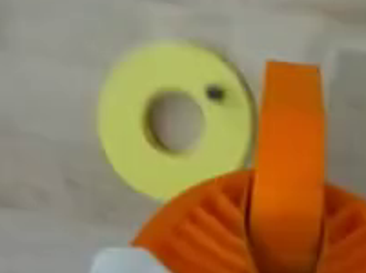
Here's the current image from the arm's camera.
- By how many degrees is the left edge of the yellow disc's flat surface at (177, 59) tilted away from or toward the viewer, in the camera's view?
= 15 degrees away
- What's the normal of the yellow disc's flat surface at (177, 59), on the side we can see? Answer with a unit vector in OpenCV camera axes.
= x=-0.25, y=0.09, z=-0.96
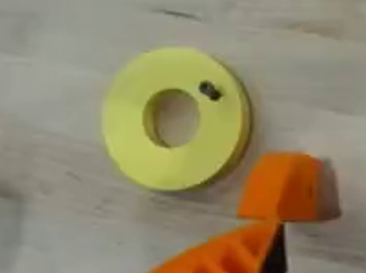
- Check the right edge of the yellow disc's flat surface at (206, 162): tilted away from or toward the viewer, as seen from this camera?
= toward
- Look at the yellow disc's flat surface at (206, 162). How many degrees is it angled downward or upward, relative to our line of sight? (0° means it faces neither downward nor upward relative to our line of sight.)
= 7 degrees up
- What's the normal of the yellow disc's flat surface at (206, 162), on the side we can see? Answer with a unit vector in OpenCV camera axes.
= x=-0.42, y=-0.15, z=-0.89
